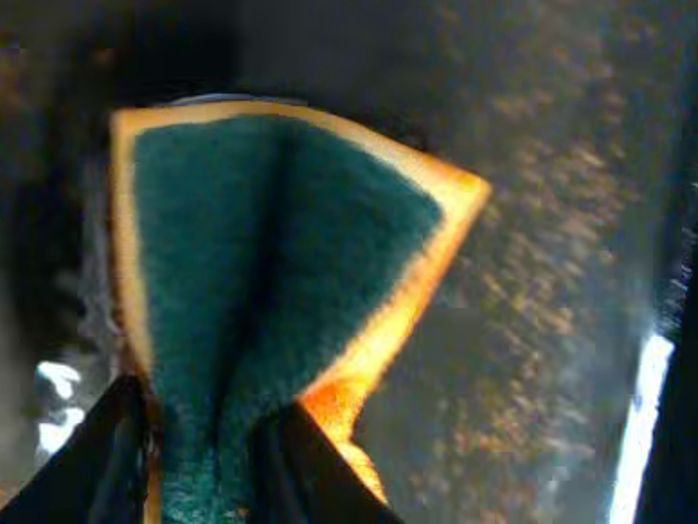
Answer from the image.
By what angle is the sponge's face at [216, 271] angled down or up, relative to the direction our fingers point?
38° up
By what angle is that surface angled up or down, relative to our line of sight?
5° up
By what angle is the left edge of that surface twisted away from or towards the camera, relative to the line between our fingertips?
1° away
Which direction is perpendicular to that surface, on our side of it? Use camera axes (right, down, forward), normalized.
(0.24, -0.10, -0.97)
